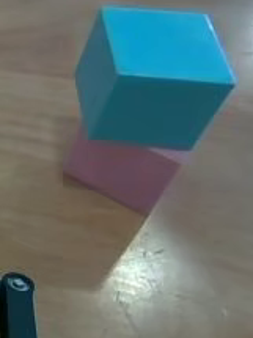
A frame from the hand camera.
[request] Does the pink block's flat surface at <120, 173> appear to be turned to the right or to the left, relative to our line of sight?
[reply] to the left
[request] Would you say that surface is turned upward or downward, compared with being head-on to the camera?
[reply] downward
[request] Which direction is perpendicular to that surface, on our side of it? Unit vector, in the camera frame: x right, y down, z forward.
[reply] x=-0.36, y=0.66, z=-0.66
